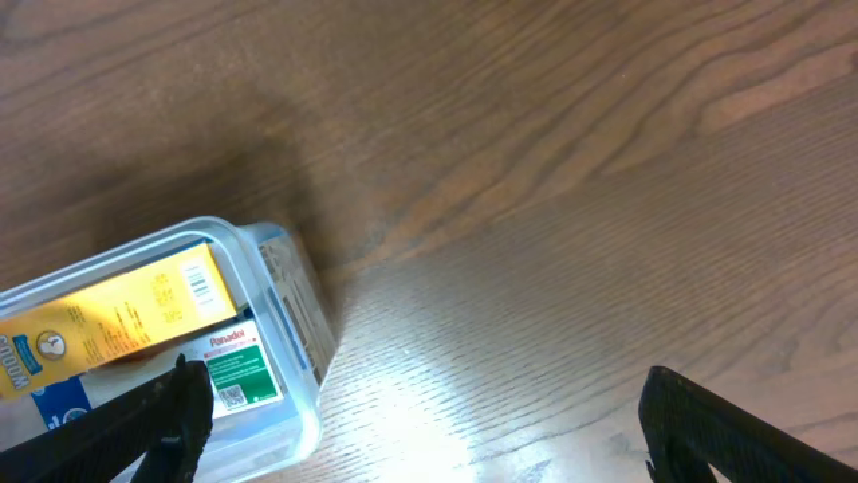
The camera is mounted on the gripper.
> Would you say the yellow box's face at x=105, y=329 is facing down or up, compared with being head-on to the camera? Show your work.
Normal (right, down, forward): [-0.01, 0.16, -0.99]
Result: Down
